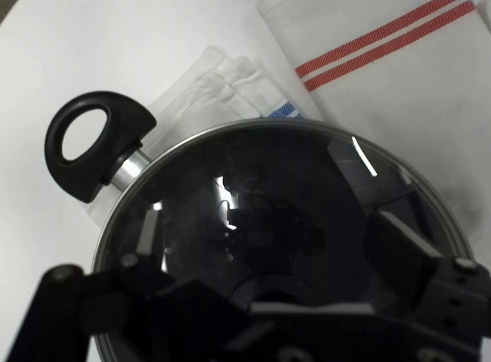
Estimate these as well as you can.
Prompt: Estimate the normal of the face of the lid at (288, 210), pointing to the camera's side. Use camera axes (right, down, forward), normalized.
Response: [0.01, -0.12, -0.99]

